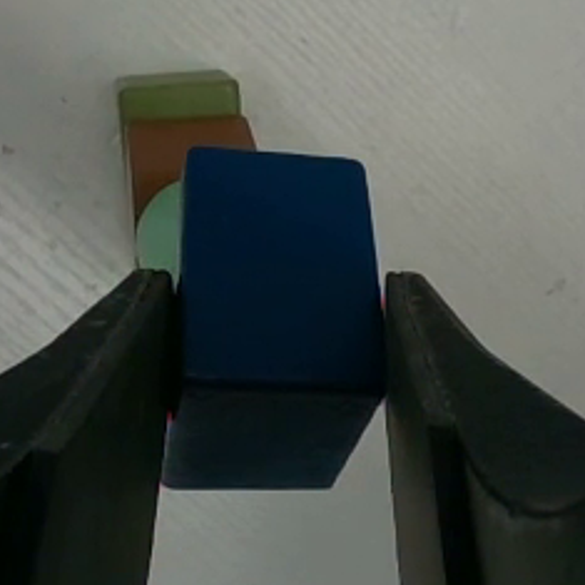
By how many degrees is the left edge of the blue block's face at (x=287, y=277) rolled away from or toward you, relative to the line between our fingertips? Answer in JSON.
{"direction": "toward", "degrees": 9}

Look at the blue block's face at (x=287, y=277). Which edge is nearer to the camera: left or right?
left

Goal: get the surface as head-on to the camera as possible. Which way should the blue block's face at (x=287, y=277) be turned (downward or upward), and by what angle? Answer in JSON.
{"turn": "down", "degrees": 30}

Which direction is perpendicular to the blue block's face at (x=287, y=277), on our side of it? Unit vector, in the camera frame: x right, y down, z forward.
[0.14, -0.48, -0.87]

